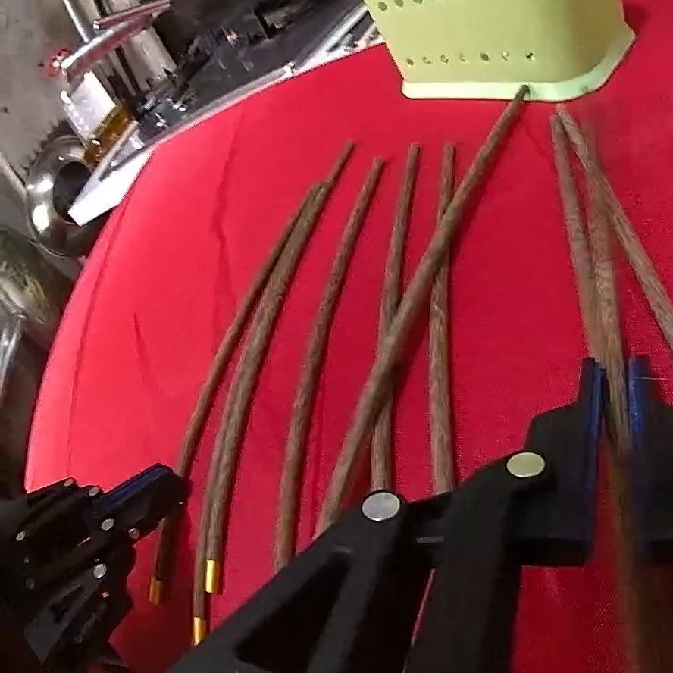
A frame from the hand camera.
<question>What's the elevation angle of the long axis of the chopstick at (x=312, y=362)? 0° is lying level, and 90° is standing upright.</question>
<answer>0 degrees</answer>
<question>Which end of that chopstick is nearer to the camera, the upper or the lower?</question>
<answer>the lower end</answer>
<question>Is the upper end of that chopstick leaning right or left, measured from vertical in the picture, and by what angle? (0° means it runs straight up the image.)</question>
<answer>right by 13 degrees</answer>
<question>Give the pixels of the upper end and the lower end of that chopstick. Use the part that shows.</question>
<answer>(x=381, y=158) and (x=282, y=573)</answer>
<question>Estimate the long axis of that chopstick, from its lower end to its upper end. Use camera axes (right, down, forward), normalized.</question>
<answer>x=0.26, y=-0.89, z=0.38</answer>
